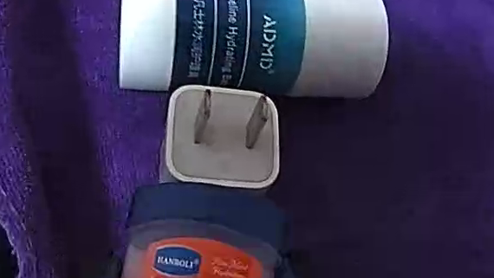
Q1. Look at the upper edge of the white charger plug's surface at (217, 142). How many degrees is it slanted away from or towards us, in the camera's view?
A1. 19° away

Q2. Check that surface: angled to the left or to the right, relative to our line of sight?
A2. Right

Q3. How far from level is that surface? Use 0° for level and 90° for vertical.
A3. 5°

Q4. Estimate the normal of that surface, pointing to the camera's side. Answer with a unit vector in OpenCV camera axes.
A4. x=0.23, y=-0.33, z=-0.92

